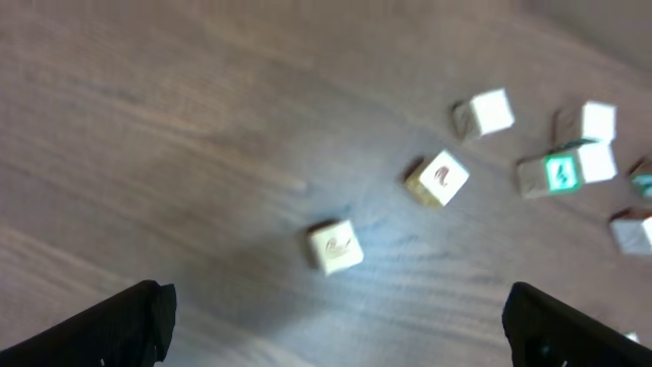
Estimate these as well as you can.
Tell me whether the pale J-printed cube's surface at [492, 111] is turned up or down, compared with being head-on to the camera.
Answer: Up.
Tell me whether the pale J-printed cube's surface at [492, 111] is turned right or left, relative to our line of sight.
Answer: Right.
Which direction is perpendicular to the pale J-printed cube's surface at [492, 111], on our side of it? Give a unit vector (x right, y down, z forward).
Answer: x=0.13, y=-0.10, z=-0.99
